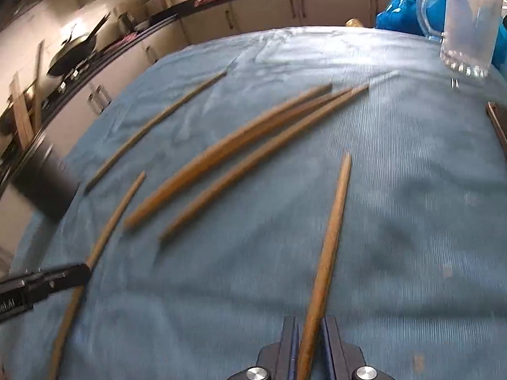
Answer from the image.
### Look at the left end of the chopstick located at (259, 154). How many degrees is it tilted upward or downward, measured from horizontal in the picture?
36° down.

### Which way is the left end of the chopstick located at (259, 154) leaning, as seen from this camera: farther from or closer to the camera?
Closer.

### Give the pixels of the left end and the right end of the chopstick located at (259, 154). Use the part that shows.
(161, 239) and (369, 85)

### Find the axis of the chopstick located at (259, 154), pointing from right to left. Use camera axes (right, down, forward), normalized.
x=-0.74, y=0.62, z=-0.26

